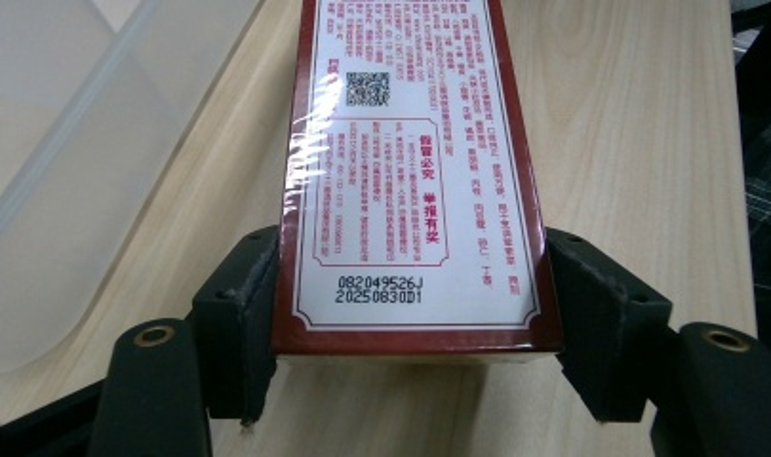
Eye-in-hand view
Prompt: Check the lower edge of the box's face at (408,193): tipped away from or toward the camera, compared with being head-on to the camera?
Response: toward

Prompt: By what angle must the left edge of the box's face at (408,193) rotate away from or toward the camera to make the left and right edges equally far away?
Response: turn it away from the camera by 5°

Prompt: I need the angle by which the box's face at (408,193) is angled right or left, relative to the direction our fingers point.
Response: 0°

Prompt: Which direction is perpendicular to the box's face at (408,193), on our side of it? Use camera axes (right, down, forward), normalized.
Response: x=0.03, y=-0.39, z=-0.92

